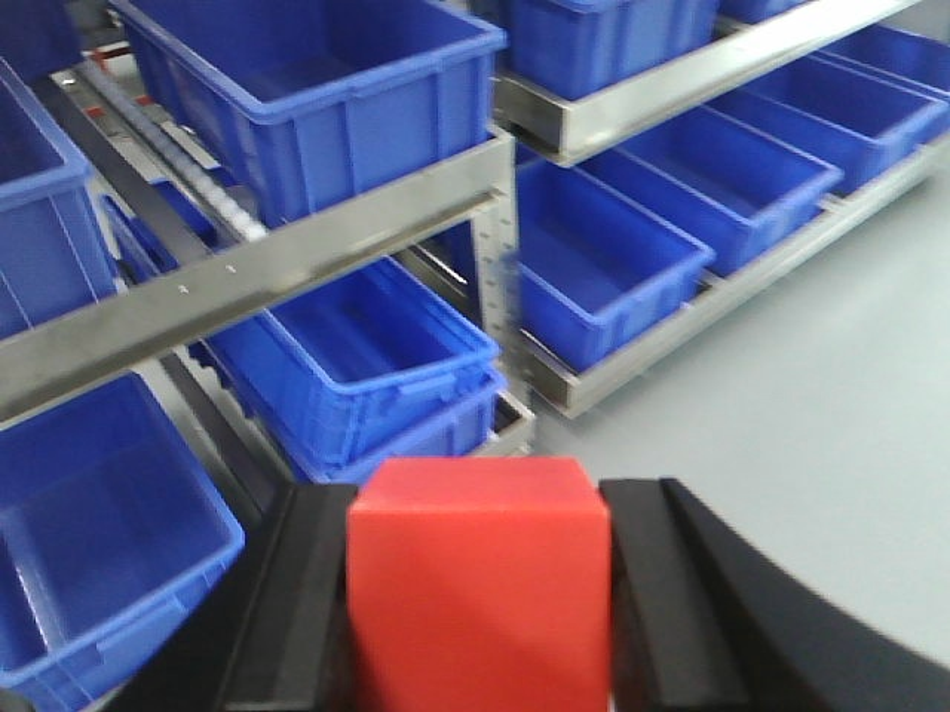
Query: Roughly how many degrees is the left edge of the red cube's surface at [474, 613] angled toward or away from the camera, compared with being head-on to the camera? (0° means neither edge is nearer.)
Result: 0°
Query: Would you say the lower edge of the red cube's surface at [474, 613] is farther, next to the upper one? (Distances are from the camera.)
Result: yes
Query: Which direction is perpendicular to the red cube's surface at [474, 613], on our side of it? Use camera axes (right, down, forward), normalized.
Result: [0.00, 0.21, -0.98]
